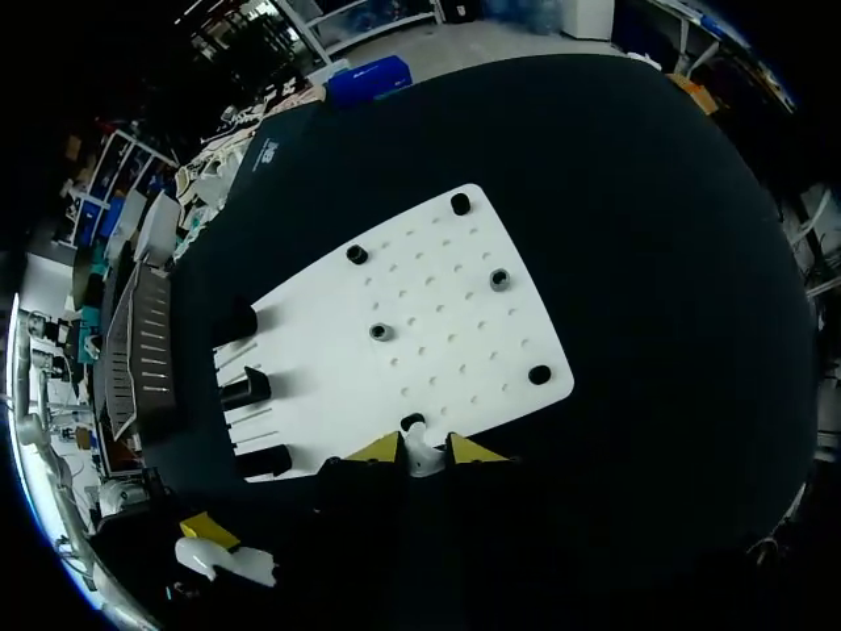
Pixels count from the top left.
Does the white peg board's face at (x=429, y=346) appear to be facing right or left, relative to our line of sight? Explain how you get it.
Normal (right, down, forward): x=-0.28, y=-0.16, z=-0.95
Result: Left

